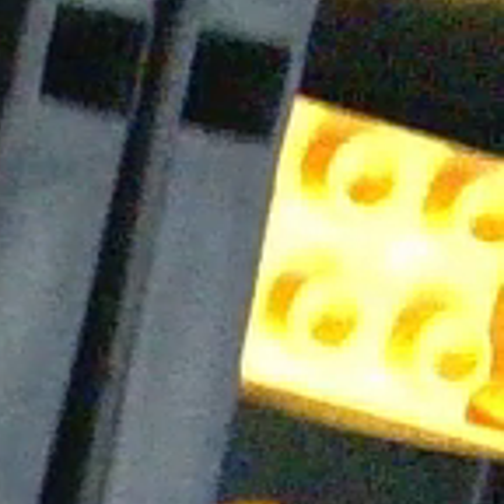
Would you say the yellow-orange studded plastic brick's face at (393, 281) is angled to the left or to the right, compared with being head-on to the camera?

Right

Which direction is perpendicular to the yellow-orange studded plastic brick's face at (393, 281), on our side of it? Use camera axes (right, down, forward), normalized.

x=0.64, y=-0.01, z=-0.77

